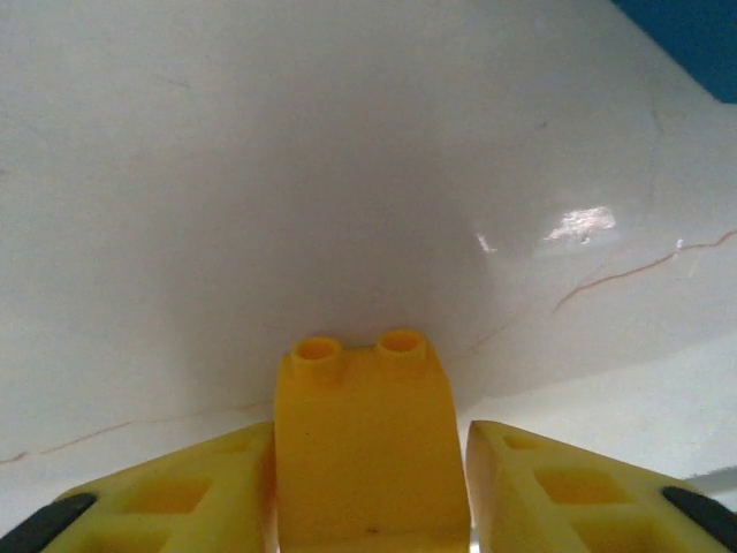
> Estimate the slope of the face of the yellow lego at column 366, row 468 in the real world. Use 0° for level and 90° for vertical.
48 deg.
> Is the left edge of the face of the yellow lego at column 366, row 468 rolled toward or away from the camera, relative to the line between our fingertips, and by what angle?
4 deg toward.
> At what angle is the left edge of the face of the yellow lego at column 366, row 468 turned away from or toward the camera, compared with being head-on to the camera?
3 deg toward.
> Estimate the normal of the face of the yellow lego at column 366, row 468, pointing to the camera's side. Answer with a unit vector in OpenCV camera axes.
[0.05, -0.40, -0.91]
